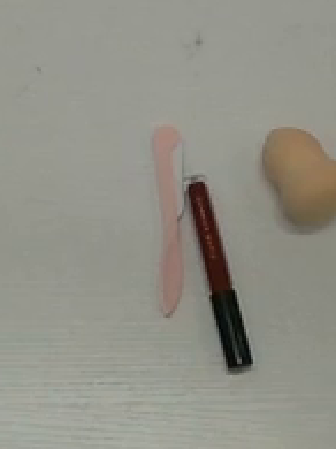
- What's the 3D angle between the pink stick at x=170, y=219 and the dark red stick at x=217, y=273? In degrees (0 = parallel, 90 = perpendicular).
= 10°
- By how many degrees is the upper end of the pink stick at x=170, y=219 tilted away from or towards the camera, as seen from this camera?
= 20° away
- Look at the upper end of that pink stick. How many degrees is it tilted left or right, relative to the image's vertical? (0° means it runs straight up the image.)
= 2° left
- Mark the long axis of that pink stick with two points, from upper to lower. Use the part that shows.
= x=167, y=125 and x=174, y=316
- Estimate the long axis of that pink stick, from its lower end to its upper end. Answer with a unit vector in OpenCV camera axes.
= (-0.03, -0.94, 0.33)
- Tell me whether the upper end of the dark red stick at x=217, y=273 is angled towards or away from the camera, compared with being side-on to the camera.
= away
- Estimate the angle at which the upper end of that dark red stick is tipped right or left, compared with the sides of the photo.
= 14° left
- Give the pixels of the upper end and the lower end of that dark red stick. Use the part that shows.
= x=194, y=180 and x=241, y=369
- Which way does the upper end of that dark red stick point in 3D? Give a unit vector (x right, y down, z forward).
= (-0.21, -0.91, 0.35)
